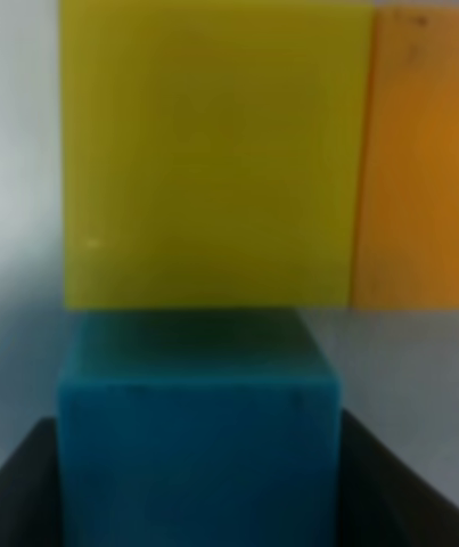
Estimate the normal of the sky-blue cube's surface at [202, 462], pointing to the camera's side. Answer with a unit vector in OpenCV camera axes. [0.17, 0.24, -0.95]
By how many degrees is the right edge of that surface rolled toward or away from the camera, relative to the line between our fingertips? 3 degrees away from the camera
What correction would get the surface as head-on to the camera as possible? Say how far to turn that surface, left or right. Turn it 8 degrees left
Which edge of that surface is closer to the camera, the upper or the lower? The upper edge
